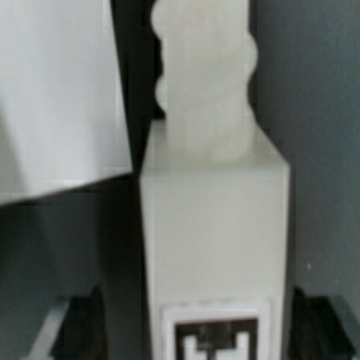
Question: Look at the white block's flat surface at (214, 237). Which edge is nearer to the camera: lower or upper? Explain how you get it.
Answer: Normal (right, down, forward): x=0.01, y=0.33, z=-0.94
Result: The upper edge

